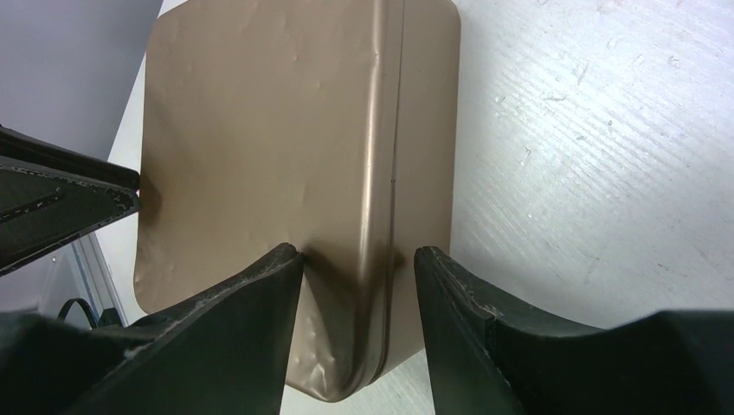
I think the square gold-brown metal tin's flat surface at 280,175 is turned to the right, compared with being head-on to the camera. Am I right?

no

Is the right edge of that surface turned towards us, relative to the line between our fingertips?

yes

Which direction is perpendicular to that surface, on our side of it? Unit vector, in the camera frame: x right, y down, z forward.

[-0.57, -0.02, -0.82]

